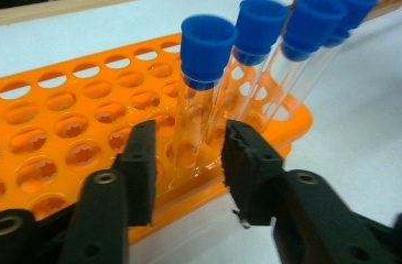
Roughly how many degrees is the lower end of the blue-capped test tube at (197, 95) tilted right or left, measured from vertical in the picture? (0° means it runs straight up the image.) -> 12 degrees left
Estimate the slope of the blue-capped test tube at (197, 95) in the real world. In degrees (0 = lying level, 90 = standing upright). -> 85 degrees
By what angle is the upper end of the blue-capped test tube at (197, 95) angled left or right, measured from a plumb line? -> 1 degree right
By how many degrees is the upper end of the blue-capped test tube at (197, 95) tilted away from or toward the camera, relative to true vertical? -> 5 degrees toward
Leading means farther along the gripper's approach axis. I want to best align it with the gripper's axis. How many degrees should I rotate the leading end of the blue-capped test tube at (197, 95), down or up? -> turn it 52 degrees up
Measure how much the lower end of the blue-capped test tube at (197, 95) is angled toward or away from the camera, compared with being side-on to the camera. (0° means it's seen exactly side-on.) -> 52 degrees away
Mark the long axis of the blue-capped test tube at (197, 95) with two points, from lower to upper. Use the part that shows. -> (182, 168) and (213, 16)
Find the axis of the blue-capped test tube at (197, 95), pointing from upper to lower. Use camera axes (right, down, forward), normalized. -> [-0.15, 0.56, 0.81]
